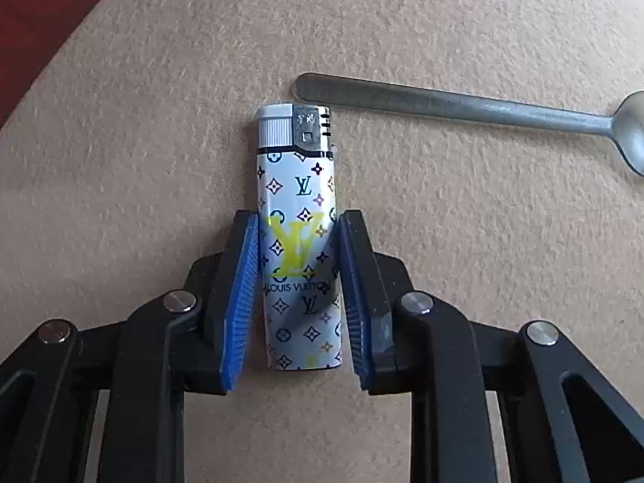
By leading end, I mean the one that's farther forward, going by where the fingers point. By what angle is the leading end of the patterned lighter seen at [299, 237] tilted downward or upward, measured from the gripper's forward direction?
63 degrees upward
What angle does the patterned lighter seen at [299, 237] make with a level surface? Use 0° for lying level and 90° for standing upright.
2 degrees
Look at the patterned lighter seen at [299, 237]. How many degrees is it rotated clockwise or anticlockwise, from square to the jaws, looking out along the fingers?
2 degrees anticlockwise
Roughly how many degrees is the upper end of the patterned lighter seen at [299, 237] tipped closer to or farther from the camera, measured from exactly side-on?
6 degrees closer to the camera
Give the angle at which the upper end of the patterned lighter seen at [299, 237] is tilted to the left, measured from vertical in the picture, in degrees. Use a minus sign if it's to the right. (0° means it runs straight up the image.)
2
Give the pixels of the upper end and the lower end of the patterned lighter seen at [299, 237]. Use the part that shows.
[295, 103] and [303, 369]
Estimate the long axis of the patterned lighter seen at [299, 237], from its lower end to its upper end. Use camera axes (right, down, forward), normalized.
[-0.03, -0.99, -0.10]
